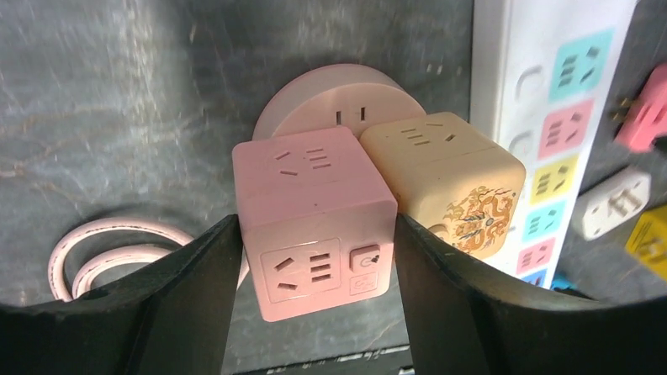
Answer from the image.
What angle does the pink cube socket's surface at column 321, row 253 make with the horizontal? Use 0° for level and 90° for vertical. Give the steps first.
Normal (right, down, forward): x=0.29, y=0.54, z=-0.79
Up: x=0.29, y=0.58, z=-0.76
Result: 3°.
